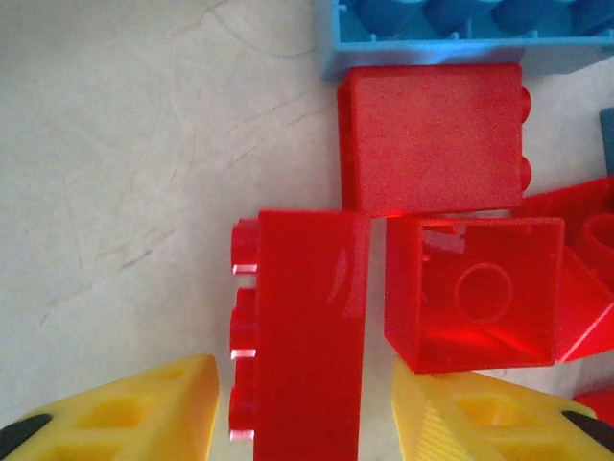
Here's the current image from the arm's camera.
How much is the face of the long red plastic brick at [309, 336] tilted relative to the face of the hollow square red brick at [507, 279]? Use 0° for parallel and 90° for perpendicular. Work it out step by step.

Normal (right, down, forward): x=0.09, y=0.11, z=-0.99
Other normal: x=0.01, y=0.02, z=-1.00
Result: 7°.

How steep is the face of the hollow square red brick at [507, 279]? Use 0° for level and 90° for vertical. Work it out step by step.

Normal (right, down, forward): x=0.01, y=0.02, z=-1.00
Up: x=0.12, y=0.09, z=-0.99
Result: 7°.

